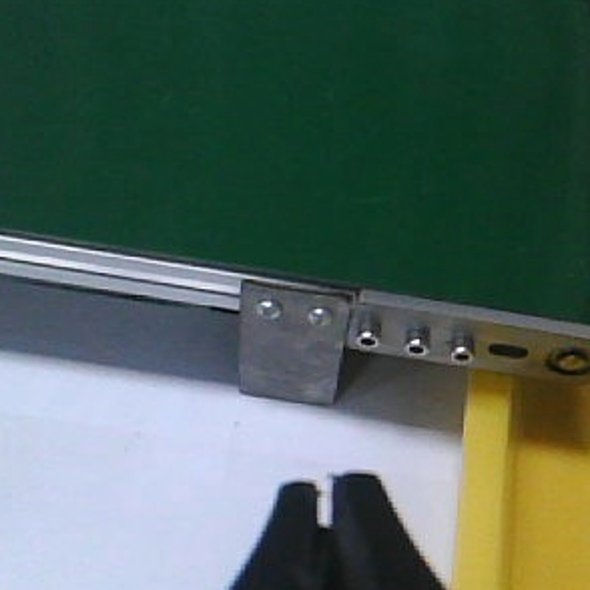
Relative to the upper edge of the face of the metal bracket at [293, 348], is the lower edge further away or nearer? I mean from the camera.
Further away.
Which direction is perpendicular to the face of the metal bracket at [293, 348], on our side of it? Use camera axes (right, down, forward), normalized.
x=-0.11, y=0.82, z=-0.56
